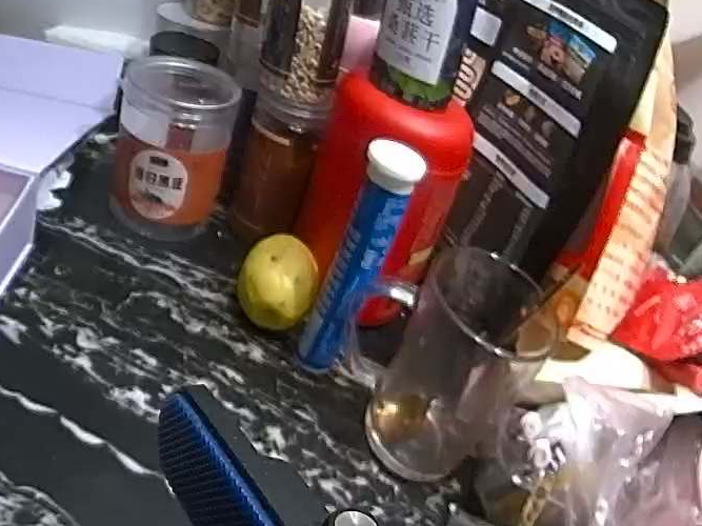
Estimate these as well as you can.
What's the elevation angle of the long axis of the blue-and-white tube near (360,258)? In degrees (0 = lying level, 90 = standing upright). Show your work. Ends: upper (403,143); lower (307,368)
Axis, lower to upper (right, down, forward): [0.36, -0.78, -0.51]
Up: [0.36, -0.77, -0.53]
Result: 89°
